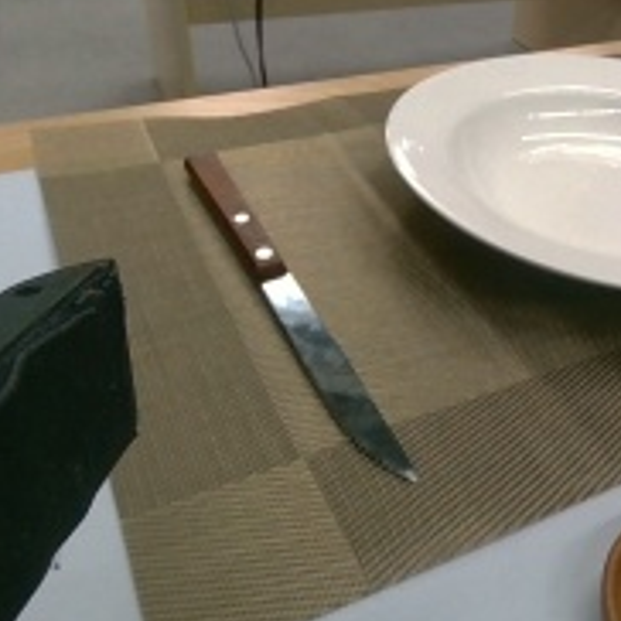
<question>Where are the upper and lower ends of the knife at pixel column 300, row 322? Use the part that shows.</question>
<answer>column 197, row 154 and column 402, row 487</answer>
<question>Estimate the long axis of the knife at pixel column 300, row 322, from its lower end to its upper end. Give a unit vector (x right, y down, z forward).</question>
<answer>[-0.40, -0.64, 0.66]</answer>
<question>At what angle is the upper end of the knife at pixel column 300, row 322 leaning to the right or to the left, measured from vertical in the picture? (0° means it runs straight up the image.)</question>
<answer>32 degrees to the left</answer>
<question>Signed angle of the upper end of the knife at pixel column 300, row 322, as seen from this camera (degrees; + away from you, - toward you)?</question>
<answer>44</answer>
